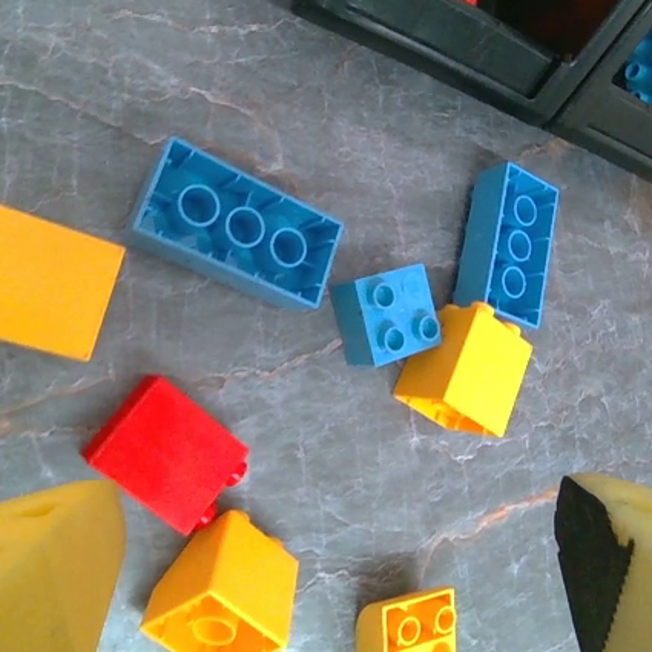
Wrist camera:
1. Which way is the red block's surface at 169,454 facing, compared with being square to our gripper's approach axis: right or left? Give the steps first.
Normal (right, down, forward): [0.48, -0.04, -0.88]
Fingers: [0.02, -0.49, 0.87]
Result: Right.
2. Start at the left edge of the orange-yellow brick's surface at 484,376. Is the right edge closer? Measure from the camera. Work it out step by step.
Normal (right, down, forward): [0.49, -0.03, -0.87]
Result: No.
